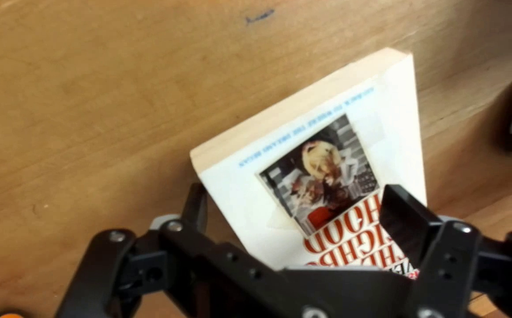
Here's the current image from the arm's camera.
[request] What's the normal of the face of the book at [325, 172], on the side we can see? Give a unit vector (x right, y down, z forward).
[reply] (0.27, 0.40, -0.88)
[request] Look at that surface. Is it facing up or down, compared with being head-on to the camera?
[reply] down
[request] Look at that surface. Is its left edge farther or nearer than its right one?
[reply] nearer
